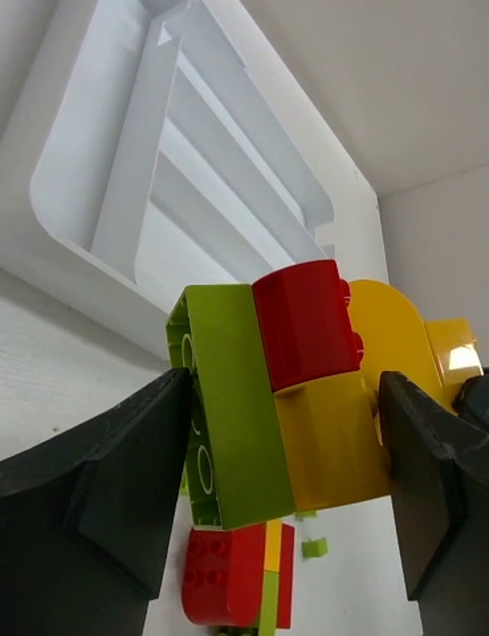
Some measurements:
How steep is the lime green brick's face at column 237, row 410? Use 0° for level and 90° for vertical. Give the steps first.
Normal (right, down, forward): (0.12, -0.37, -0.92)
Up: (0.84, -0.21, -0.50)
Result: 50 deg
